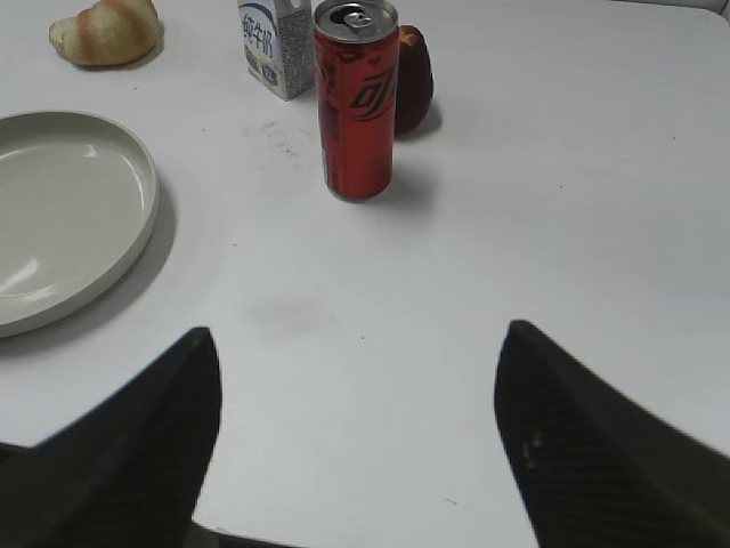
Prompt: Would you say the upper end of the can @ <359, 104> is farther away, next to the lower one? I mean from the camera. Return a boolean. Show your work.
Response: Ends: upper <360, 0>; lower <358, 199>
Axis, lower to upper (right, down, forward): x=0.02, y=-0.59, z=-0.81
Result: False

